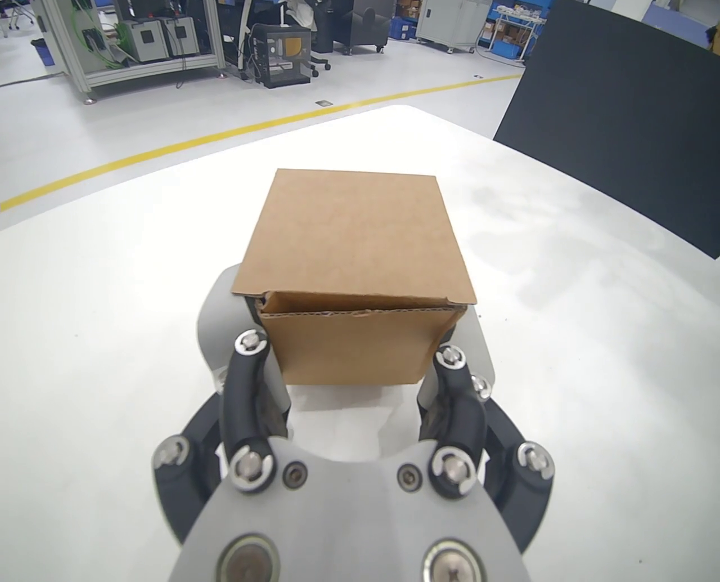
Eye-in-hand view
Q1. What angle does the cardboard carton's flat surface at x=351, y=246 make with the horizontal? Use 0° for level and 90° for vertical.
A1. 4 degrees.

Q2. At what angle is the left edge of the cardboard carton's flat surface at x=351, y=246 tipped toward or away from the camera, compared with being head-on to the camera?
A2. Toward by 3 degrees.

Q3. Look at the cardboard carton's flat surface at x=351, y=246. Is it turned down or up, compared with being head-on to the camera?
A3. Up.

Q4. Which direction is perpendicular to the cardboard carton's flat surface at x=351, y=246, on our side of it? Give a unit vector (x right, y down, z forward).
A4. [0.07, -0.58, -0.81]

